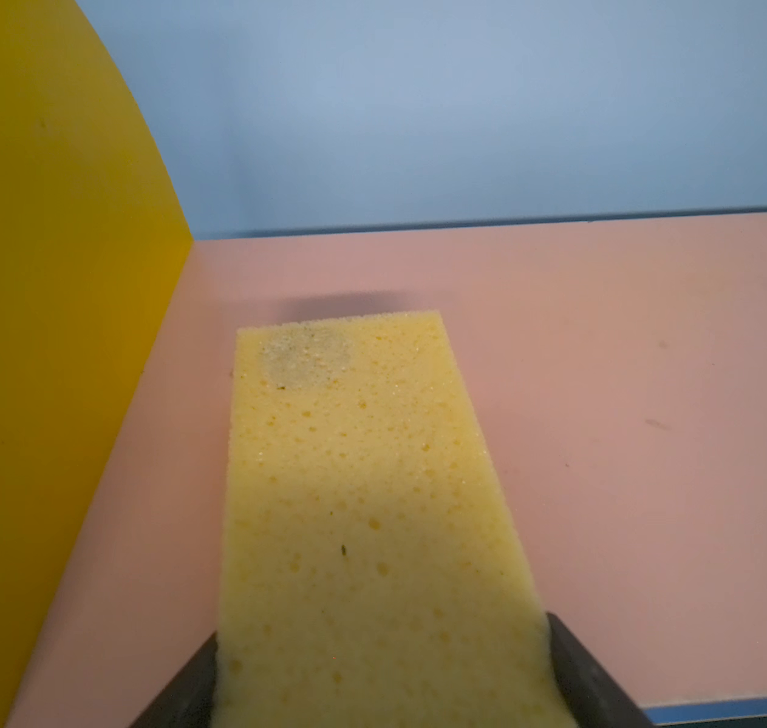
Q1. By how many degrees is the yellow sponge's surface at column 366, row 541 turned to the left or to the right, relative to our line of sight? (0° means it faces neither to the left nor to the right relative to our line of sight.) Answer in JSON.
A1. {"direction": "left", "degrees": 2}

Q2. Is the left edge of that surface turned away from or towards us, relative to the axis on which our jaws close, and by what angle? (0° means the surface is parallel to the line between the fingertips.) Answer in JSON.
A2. {"direction": "none", "degrees": 0}

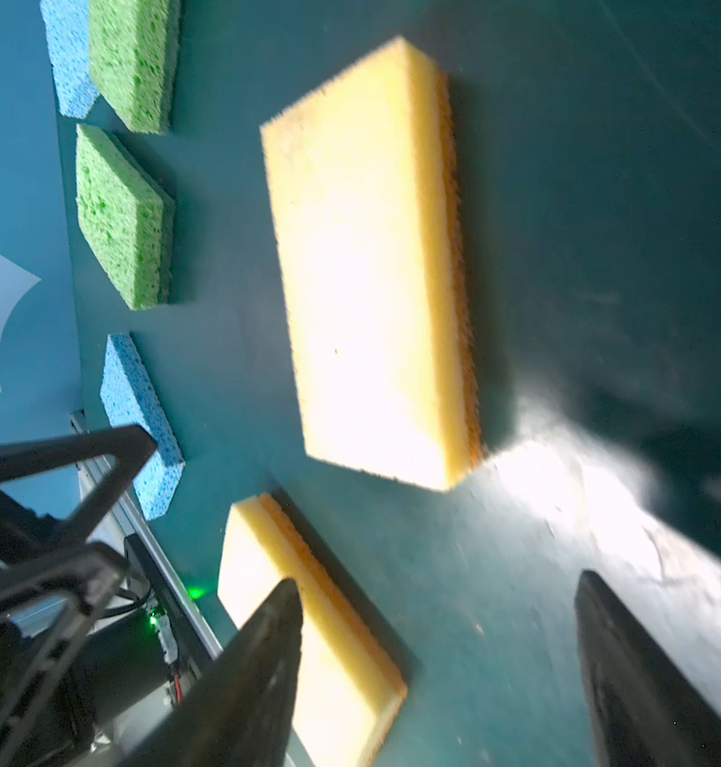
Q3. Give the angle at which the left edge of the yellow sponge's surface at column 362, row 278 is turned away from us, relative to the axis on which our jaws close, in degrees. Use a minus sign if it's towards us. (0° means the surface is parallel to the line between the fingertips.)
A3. 41

